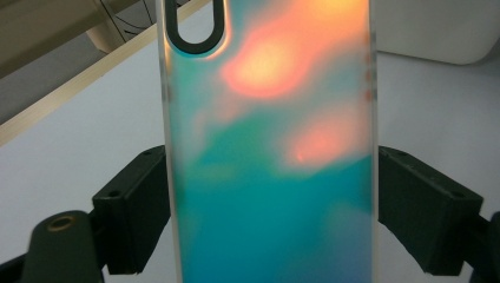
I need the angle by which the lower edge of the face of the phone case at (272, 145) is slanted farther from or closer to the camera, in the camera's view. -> 6 degrees farther
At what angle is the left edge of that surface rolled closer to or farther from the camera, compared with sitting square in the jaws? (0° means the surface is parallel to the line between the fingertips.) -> 1 degree closer
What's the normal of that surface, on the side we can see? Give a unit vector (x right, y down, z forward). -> x=0.01, y=0.08, z=-1.00
